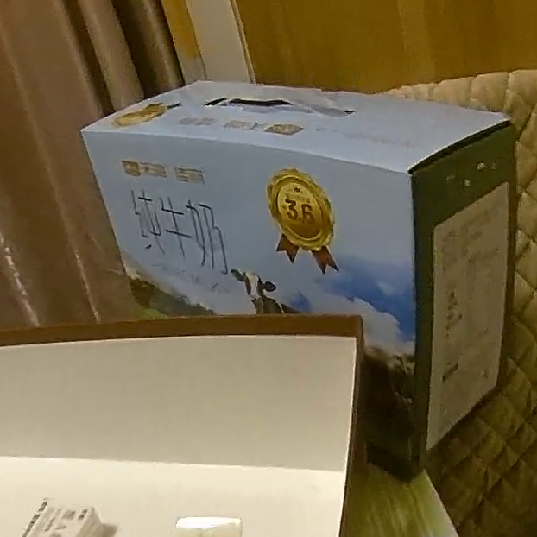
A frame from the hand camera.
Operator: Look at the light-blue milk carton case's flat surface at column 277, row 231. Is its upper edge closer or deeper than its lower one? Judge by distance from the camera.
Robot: Closer
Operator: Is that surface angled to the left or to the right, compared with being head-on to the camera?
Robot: Left
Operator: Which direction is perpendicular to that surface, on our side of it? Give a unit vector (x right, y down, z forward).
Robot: [-0.68, 0.40, -0.62]
